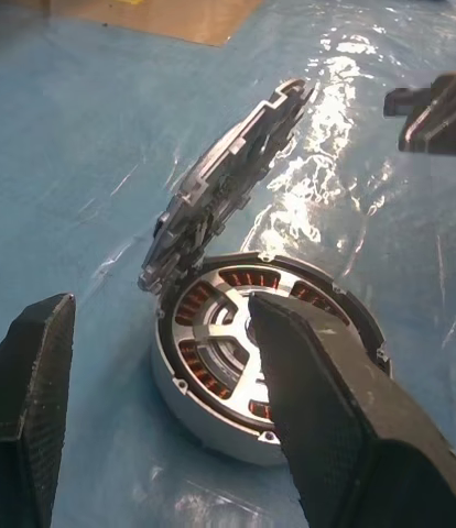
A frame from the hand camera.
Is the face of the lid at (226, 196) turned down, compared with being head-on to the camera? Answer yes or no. yes
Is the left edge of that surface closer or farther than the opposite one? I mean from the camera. closer
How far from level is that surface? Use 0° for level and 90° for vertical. 83°
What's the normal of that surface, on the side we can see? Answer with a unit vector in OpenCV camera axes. x=0.74, y=0.62, z=-0.25
